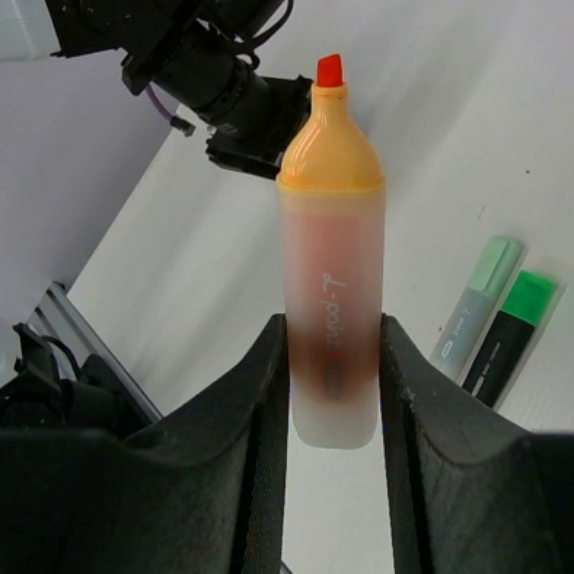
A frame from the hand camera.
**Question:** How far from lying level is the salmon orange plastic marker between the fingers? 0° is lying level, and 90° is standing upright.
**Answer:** 41°

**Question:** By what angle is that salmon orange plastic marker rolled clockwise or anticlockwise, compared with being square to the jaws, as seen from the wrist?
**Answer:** 0°

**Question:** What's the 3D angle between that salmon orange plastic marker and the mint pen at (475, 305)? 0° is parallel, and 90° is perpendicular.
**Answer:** 41°

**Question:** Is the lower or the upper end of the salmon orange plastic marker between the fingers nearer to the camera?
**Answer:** The upper end

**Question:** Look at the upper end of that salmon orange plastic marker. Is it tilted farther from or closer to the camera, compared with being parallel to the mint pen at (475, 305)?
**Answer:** Closer to the camera

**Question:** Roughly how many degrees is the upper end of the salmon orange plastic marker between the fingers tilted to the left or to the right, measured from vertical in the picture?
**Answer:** To the left by 1°

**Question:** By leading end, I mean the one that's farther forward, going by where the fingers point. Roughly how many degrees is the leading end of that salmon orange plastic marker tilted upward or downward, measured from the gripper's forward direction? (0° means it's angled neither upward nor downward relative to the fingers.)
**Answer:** Upward by 64°

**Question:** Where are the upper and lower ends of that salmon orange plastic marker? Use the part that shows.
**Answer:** (332, 56) and (335, 448)

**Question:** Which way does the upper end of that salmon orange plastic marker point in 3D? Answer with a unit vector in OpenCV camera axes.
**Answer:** [-0.04, -0.89, -0.46]

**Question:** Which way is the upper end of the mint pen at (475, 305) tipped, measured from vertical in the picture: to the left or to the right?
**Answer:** To the right

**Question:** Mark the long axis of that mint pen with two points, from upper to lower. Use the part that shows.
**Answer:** (510, 238) and (440, 372)

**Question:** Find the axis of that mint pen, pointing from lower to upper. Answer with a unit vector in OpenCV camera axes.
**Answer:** [0.49, -0.87, -0.01]

